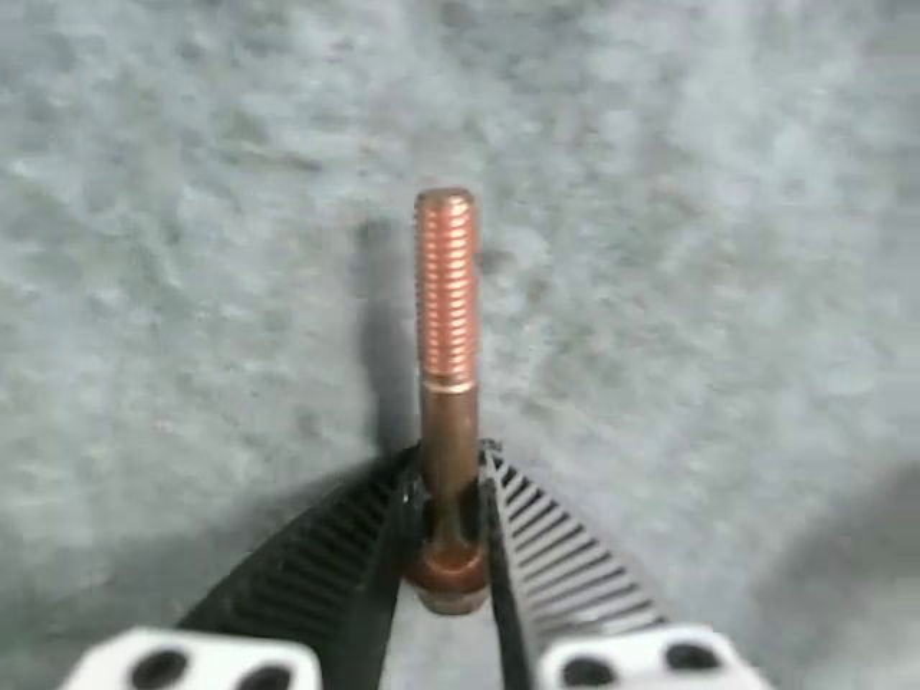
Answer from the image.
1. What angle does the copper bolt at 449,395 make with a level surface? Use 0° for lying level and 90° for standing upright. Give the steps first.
Ends: upper 446,188; lower 453,613
Axis, lower to upper (right, down, forward): (-0.01, -0.89, -0.45)
Up: (0.25, 0.41, -0.88)
Result: 1 deg
